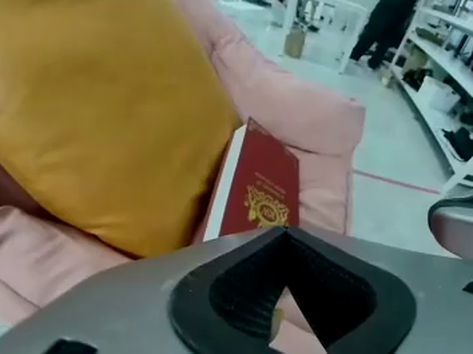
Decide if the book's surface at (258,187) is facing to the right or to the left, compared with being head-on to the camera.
right
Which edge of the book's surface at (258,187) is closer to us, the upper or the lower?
lower
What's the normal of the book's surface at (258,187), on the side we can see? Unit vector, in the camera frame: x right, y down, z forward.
x=0.63, y=-0.32, z=-0.71
